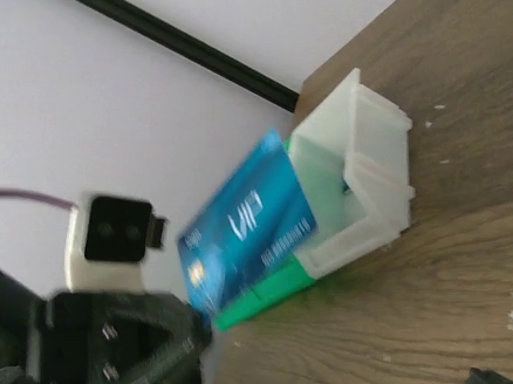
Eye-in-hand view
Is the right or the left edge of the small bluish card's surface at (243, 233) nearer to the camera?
right
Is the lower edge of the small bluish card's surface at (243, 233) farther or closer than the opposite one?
closer
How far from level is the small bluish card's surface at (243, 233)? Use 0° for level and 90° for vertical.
26 degrees
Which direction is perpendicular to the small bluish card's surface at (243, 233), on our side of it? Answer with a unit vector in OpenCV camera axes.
[-0.74, -0.15, -0.66]
